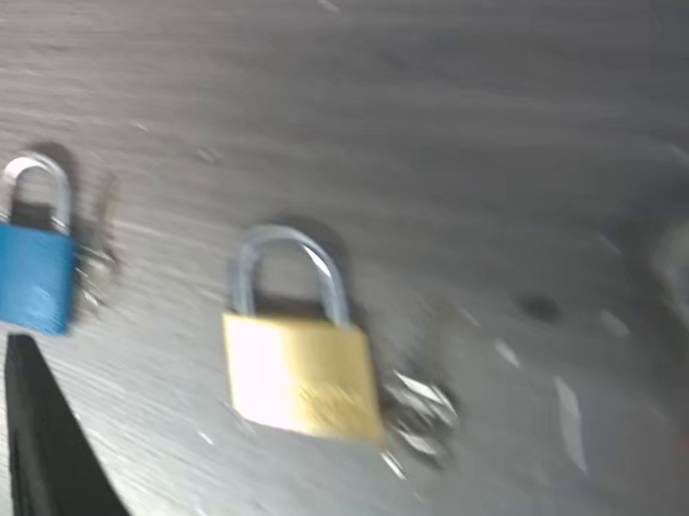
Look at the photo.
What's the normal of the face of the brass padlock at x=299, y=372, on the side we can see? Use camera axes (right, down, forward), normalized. x=0.05, y=0.05, z=-1.00
